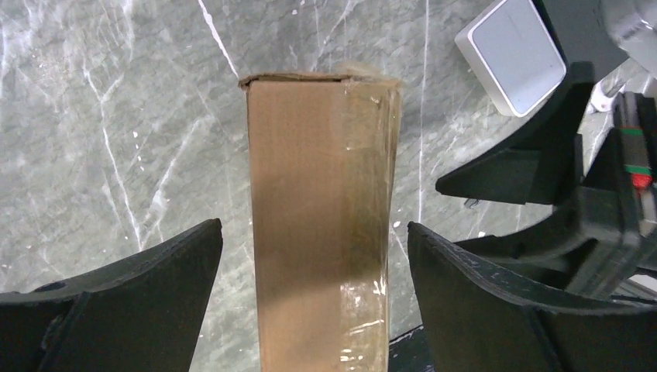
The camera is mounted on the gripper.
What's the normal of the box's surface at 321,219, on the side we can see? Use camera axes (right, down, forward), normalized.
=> (0.15, 0.22, -0.96)
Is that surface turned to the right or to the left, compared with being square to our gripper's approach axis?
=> Right
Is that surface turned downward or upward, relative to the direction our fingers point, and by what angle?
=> 38° up
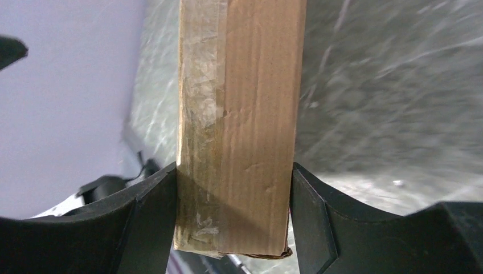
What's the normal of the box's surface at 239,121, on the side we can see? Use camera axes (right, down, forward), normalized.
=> (-0.07, 0.07, -1.00)
